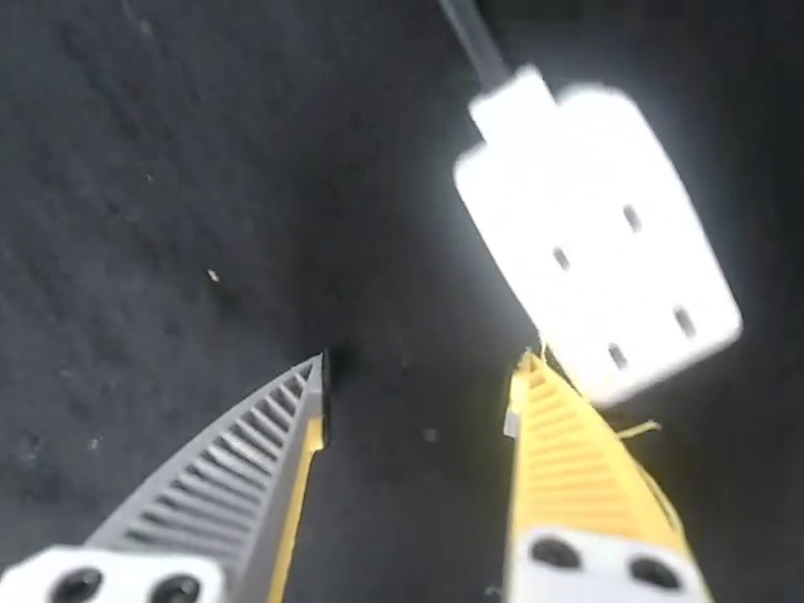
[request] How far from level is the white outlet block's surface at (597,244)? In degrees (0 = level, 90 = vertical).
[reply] 1 deg
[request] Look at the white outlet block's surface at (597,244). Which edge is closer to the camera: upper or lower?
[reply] upper
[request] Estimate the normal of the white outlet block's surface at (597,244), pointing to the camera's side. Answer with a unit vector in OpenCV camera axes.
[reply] x=0.03, y=0.44, z=-0.90
